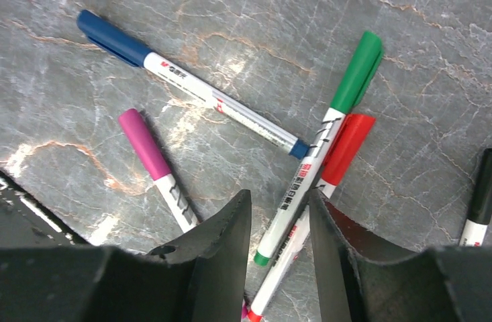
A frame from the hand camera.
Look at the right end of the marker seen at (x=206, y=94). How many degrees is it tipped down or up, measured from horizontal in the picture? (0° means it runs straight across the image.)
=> 30° down.
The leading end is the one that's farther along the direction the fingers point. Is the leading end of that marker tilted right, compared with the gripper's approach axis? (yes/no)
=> No.
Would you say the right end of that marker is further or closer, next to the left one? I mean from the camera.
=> Closer.
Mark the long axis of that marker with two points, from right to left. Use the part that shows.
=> (x=306, y=152) and (x=76, y=18)
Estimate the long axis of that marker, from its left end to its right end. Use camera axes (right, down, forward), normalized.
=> [0.86, 0.50, -0.08]
